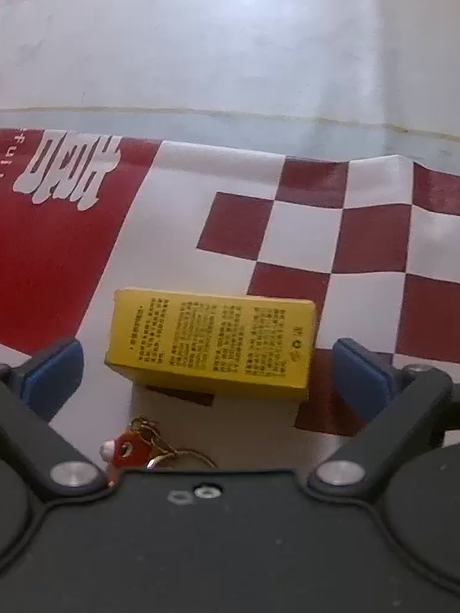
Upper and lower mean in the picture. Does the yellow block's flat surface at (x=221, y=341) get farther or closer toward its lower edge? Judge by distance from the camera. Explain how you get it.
Normal (right, down, forward): x=-0.13, y=-0.37, z=-0.92
Result: closer
